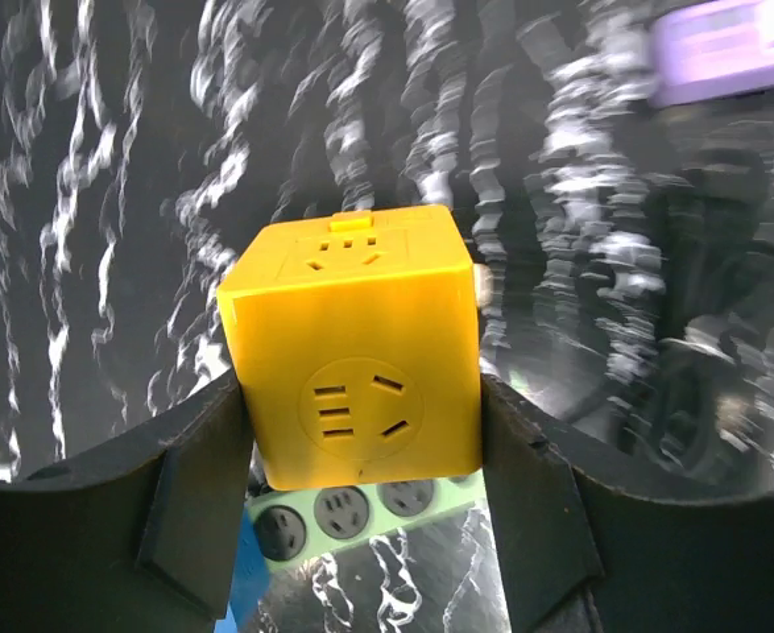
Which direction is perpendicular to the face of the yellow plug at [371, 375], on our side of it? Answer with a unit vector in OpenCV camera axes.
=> (0.03, 0.33, -0.94)
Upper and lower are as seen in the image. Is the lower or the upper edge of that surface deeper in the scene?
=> lower
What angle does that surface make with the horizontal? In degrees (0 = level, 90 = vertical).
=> 24°
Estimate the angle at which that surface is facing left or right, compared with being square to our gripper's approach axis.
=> 0°
